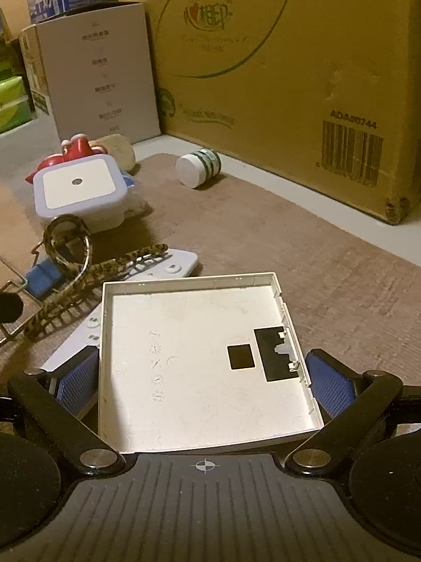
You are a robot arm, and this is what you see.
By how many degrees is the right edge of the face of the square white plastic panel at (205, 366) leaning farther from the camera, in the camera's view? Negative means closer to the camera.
3
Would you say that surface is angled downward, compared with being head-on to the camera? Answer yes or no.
No.
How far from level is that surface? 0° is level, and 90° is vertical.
10 degrees.
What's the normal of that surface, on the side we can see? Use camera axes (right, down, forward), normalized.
x=0.06, y=-0.64, z=-0.77
